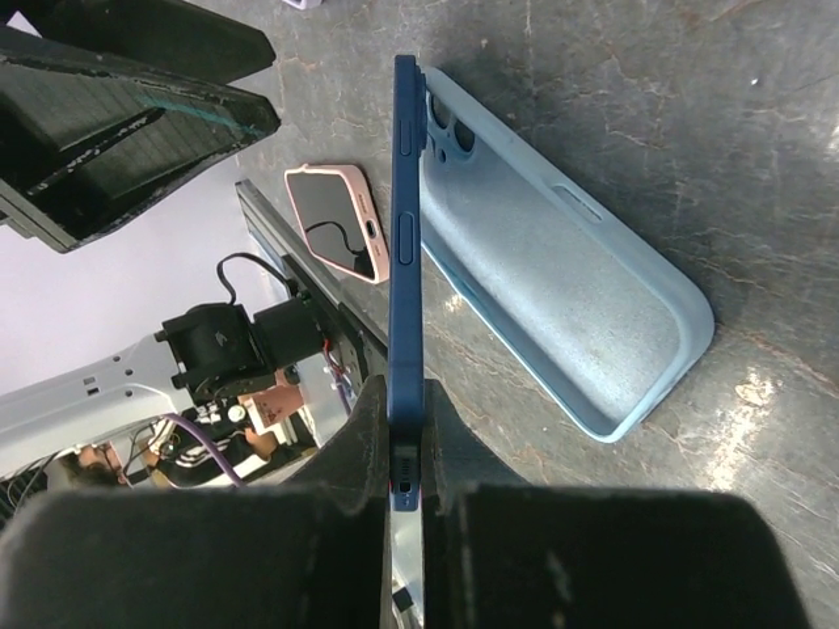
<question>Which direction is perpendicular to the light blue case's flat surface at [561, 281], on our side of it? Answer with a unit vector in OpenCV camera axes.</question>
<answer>(-0.84, 0.38, -0.39)</answer>
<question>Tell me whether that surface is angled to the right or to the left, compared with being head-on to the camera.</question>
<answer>To the left</answer>
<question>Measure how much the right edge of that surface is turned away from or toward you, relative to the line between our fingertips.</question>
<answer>57 degrees toward me</answer>
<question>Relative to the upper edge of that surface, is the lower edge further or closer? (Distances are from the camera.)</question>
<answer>Further</answer>
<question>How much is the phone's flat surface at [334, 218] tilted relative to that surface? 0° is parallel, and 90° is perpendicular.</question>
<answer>2 degrees</answer>
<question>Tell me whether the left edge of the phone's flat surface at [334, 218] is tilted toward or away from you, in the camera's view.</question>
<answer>Away from me</answer>
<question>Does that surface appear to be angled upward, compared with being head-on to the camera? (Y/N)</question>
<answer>N</answer>
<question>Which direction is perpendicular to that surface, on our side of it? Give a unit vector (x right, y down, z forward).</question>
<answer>(-0.85, 0.39, -0.37)</answer>
